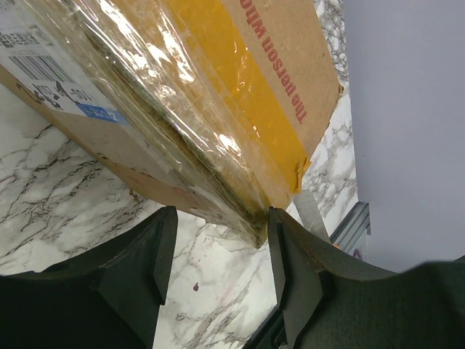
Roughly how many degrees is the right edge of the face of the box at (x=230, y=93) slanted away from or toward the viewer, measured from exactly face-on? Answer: away by 45°
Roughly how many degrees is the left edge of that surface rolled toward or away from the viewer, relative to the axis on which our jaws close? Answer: toward by 46°
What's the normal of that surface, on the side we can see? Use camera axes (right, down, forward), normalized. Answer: (0.71, 0.10, -0.70)
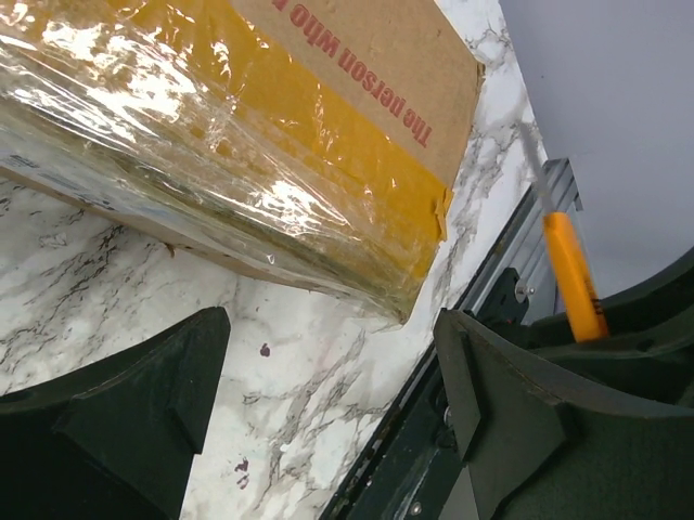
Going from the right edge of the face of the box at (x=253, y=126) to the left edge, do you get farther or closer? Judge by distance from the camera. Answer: closer
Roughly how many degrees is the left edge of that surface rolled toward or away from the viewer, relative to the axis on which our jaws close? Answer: toward by 40°
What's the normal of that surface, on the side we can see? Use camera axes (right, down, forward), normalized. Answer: (0.64, 0.05, -0.77)
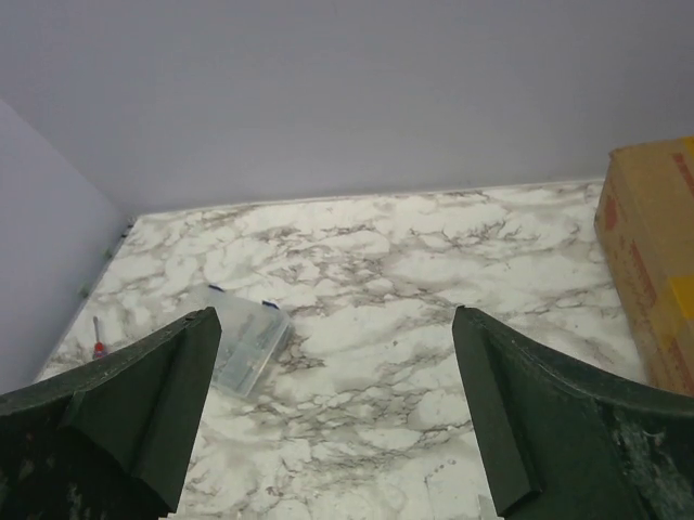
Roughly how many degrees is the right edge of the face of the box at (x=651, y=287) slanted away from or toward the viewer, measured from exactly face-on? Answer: toward by 70°
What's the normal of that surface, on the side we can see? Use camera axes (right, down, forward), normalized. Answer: (-0.96, 0.10, 0.27)
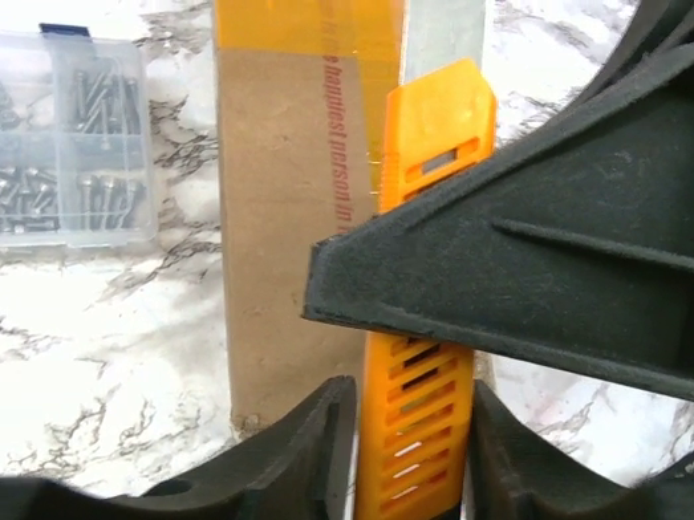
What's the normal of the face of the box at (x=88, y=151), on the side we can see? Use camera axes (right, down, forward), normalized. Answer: (0.20, -0.34, -0.92)
